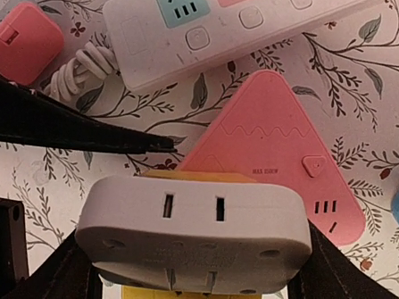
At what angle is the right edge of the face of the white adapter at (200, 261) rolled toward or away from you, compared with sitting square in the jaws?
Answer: Toward by 4°
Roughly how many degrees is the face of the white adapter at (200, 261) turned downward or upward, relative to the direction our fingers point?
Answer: Down by 7°
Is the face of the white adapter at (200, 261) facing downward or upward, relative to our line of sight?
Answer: Down
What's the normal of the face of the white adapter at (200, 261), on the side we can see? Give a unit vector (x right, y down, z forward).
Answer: x=-0.04, y=0.71, z=-0.71
